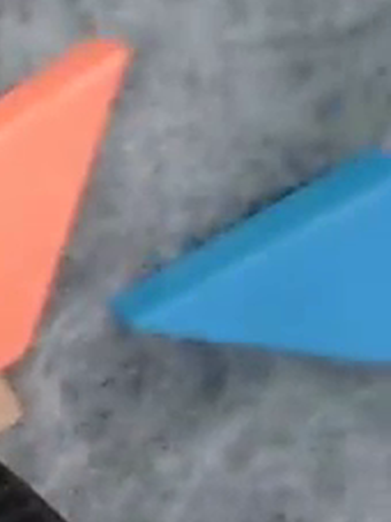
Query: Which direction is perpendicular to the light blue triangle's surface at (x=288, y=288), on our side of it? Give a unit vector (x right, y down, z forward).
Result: x=0.39, y=0.35, z=-0.85
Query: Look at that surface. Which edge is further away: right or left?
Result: The right edge
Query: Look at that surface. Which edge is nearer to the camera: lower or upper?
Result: The upper edge
